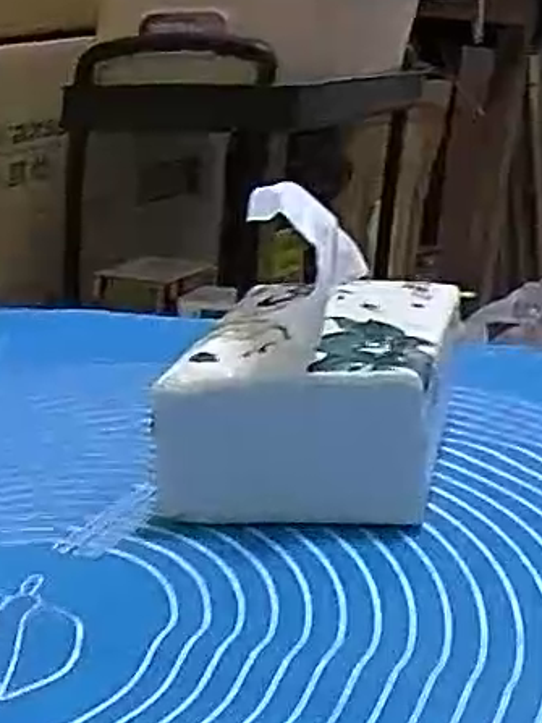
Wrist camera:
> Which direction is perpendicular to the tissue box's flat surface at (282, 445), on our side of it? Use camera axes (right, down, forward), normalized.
[-0.21, 0.21, -0.95]
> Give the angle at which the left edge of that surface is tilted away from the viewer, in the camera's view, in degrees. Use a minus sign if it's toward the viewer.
12
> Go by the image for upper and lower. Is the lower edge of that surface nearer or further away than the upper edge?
further away
